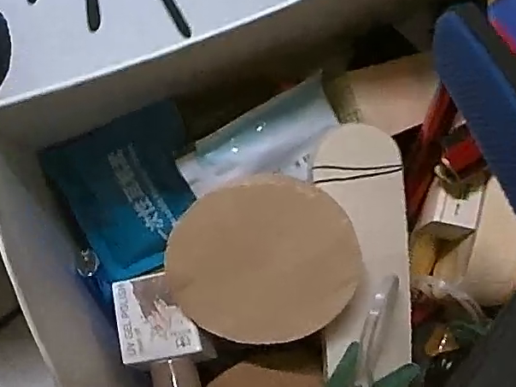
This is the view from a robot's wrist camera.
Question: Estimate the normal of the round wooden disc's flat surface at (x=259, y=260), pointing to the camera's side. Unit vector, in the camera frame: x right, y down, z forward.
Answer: x=-0.07, y=0.20, z=-0.98

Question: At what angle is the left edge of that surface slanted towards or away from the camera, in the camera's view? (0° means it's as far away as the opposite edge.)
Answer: Away from the camera by 4°.

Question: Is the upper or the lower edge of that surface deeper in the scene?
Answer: The lower edge.

